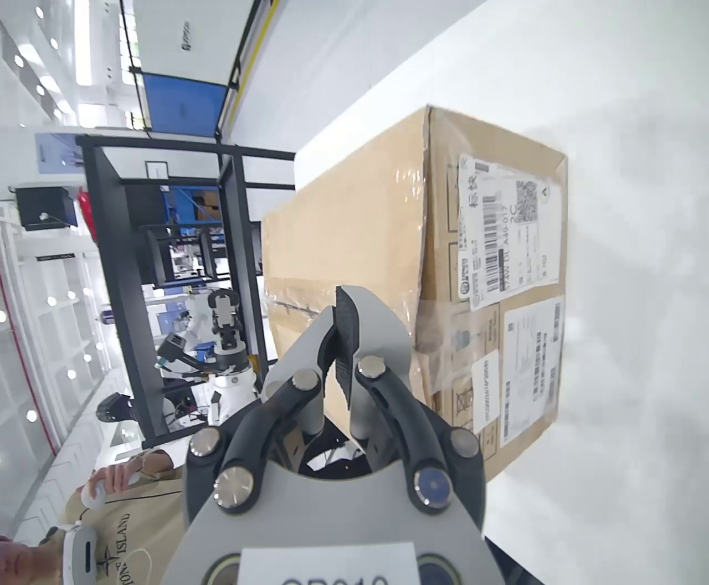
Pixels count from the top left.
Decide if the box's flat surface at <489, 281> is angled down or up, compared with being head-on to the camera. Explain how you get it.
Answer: Normal (right, down, forward): [0.49, 0.15, -0.86]
Result: Down.
